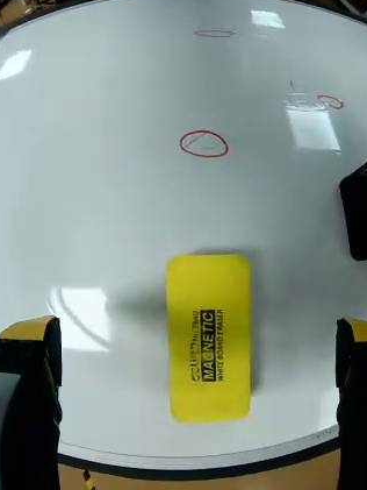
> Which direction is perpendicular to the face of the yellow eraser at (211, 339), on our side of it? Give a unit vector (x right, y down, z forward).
(-0.06, -0.15, -0.99)
